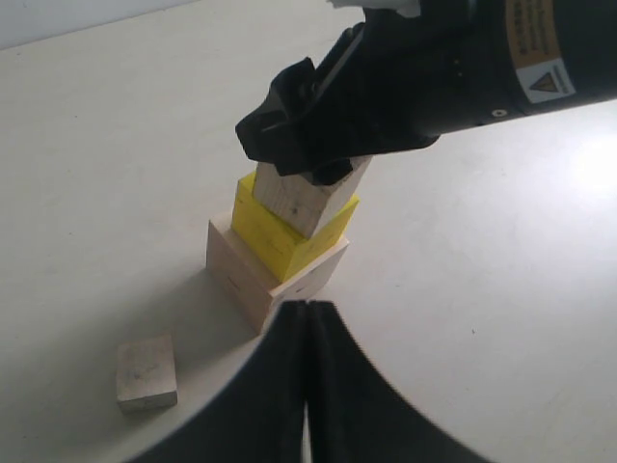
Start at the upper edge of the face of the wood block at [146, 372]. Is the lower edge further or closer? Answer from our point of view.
Closer
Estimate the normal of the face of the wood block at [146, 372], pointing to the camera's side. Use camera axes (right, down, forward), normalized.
(0.18, -0.51, -0.84)
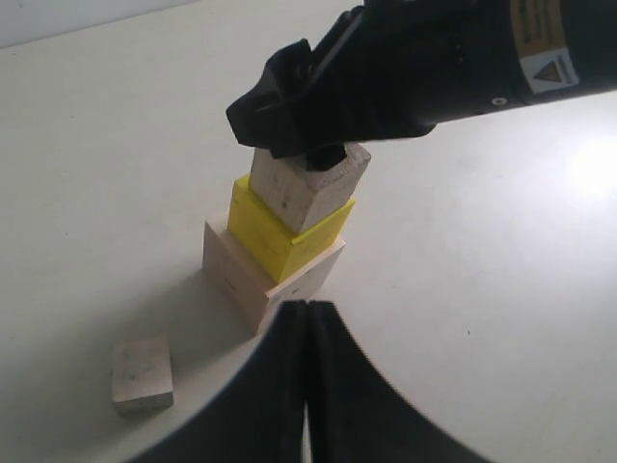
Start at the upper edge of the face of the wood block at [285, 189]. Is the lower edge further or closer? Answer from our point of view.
Further
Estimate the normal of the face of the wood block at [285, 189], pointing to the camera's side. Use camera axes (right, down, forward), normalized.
(-0.68, 0.51, -0.53)
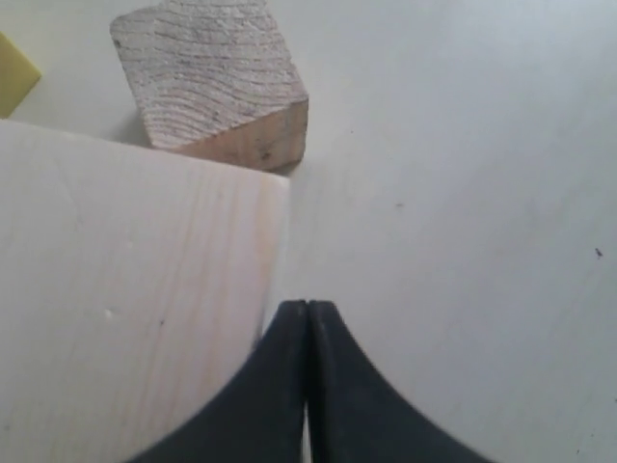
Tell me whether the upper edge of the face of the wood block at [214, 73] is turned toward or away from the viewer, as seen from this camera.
Away
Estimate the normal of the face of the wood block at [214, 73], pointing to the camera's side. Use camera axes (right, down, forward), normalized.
(0.00, -0.19, -0.98)
